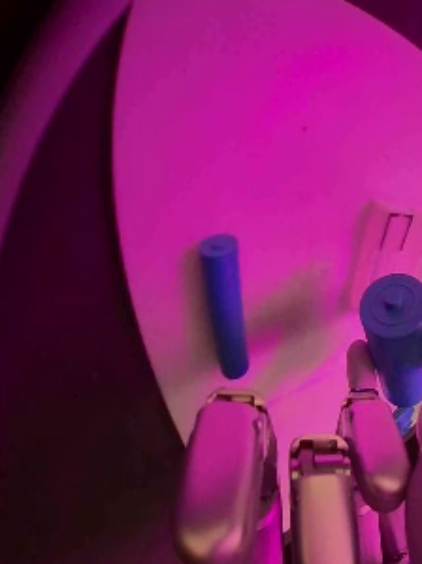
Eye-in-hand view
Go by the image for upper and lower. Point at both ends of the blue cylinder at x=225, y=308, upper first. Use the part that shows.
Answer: x=217, y=234 and x=237, y=378
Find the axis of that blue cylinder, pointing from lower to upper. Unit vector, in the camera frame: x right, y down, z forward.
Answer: (-0.18, -0.85, -0.49)
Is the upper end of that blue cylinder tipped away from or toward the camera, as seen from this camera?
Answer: Toward.
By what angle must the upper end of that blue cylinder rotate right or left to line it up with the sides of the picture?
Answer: Turn it 8° right.
